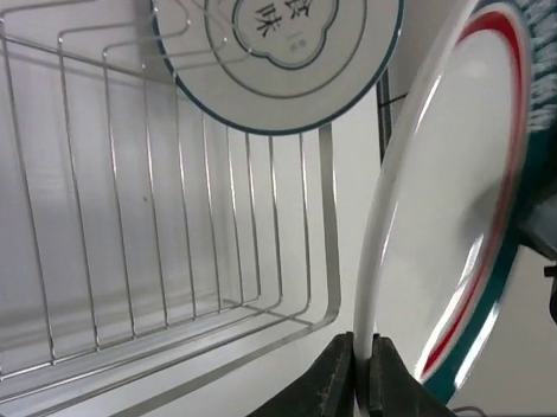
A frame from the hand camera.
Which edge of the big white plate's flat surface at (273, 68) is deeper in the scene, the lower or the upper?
upper

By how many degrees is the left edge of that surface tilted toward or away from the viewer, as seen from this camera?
away by 22 deg

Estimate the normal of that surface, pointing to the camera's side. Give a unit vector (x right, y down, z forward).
[-0.35, -0.13, -0.93]

